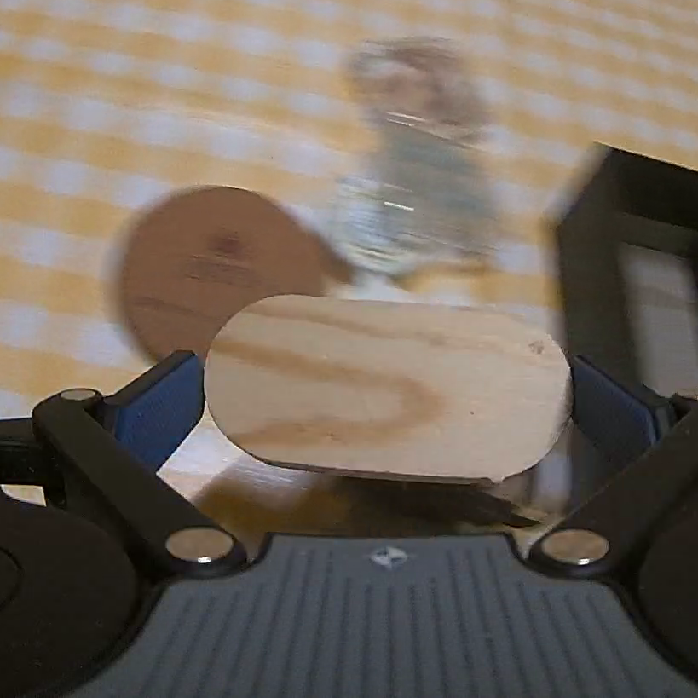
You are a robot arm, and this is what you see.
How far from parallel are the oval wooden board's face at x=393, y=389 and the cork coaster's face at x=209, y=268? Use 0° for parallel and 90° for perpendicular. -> 16 degrees
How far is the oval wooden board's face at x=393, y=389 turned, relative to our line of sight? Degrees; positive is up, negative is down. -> 19
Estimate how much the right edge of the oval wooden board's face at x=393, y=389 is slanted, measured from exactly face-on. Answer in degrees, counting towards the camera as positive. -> 0
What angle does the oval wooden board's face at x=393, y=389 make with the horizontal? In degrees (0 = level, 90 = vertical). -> 16 degrees
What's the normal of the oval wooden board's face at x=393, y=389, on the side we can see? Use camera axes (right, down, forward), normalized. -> [-0.06, -0.38, -0.92]
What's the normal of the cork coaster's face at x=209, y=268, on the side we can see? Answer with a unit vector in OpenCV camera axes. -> [0.22, -0.40, -0.89]
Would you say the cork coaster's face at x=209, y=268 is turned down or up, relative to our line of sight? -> up
